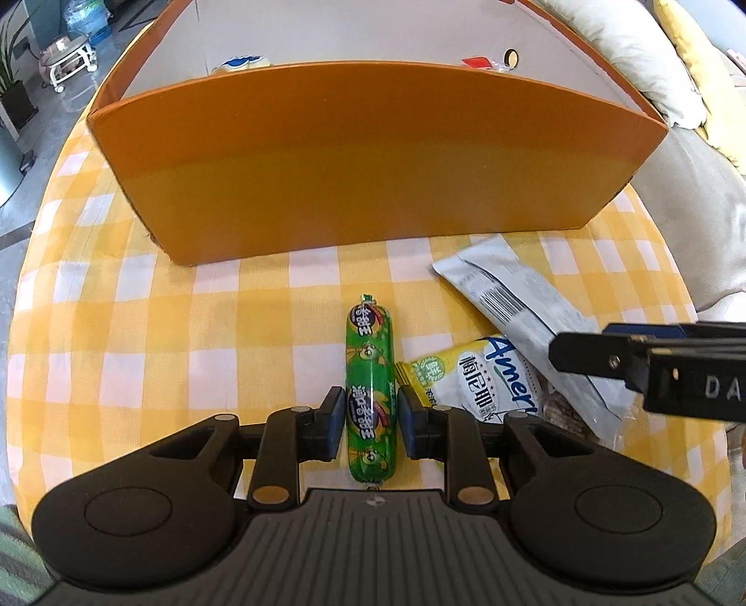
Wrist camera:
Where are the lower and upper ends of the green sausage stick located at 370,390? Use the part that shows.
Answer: 371,484 and 369,295
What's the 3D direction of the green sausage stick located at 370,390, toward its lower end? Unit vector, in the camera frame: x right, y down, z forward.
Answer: x=0.01, y=0.92, z=-0.38
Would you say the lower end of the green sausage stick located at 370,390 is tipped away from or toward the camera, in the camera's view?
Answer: toward
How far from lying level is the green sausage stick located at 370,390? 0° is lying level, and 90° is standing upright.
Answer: 1 degree
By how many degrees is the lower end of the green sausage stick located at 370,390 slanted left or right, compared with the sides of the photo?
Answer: 1 degree right
